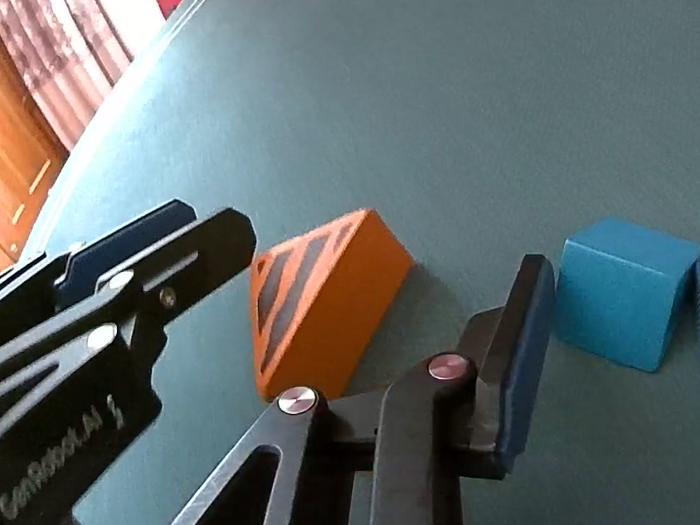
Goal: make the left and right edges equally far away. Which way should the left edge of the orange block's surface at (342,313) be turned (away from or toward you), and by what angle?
turn it away from me by 43°
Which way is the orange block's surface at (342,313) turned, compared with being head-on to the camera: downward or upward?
down
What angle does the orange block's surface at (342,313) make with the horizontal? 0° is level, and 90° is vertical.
87°
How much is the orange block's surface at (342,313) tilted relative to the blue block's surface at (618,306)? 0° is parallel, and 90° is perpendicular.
88°
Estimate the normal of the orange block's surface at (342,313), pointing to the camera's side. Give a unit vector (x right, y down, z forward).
(0.64, 0.31, -0.70)
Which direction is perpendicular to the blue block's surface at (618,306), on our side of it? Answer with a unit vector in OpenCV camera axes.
(-0.74, 0.26, -0.62)
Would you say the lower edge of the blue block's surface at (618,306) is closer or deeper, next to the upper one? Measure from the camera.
deeper
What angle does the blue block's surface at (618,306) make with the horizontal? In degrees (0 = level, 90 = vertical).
45°
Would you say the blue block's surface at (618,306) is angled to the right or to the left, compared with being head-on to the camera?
left
